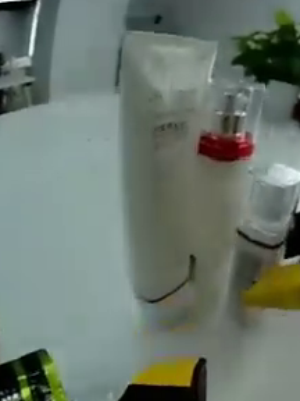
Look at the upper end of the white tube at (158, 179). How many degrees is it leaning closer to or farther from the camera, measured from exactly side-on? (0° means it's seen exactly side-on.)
closer by 32°
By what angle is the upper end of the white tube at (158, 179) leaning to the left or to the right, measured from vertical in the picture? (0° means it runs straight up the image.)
0°
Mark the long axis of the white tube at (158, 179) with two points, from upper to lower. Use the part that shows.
(168, 32) and (168, 326)
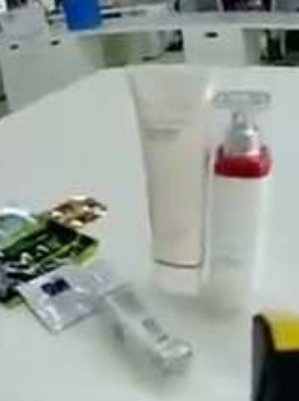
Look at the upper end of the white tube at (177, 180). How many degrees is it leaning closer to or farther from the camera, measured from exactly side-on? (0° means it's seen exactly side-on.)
closer by 26°
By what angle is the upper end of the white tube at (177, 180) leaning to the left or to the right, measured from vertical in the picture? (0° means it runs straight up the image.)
left by 2°
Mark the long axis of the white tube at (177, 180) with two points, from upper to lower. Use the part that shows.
(169, 65) and (179, 295)
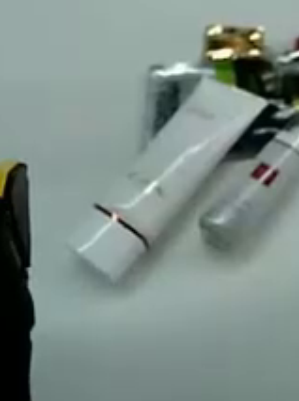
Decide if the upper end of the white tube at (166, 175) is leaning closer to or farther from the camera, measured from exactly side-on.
farther
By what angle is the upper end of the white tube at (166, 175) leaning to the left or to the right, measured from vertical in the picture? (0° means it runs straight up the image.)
right by 38°
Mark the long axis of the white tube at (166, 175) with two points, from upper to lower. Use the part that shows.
(237, 80) and (93, 266)
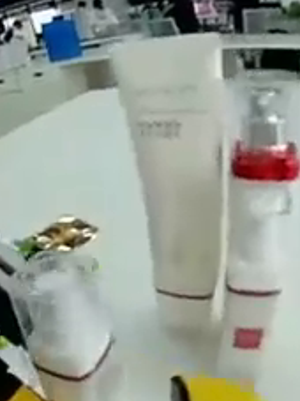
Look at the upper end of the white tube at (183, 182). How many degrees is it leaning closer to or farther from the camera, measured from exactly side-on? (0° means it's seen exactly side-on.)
closer by 25°
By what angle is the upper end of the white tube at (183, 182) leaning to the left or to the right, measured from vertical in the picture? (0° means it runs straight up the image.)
left by 5°
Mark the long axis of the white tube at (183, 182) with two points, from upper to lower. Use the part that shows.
(161, 38) and (188, 328)
